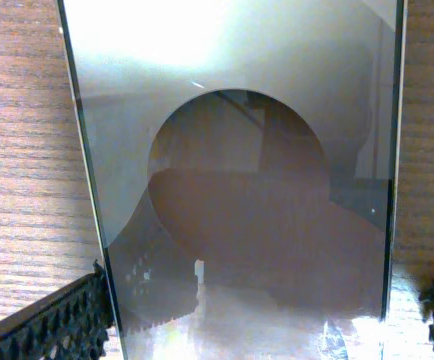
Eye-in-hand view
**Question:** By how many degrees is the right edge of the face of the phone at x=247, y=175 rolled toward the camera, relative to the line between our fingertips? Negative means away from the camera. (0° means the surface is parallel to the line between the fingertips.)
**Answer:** 1

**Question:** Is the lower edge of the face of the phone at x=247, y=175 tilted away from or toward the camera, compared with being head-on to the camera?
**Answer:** away

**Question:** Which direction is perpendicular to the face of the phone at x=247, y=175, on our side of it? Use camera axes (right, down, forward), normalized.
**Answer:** (-0.20, 0.27, -0.94)

